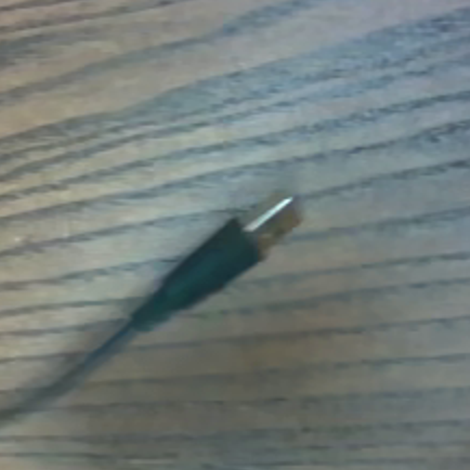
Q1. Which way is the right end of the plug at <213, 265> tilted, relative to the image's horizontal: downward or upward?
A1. Upward

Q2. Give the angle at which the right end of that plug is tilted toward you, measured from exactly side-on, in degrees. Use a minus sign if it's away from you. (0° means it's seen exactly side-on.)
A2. 5

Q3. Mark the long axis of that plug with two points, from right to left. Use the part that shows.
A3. <296, 202> and <134, 325>

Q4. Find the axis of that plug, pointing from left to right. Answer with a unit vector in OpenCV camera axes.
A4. (0.79, -0.61, -0.03)

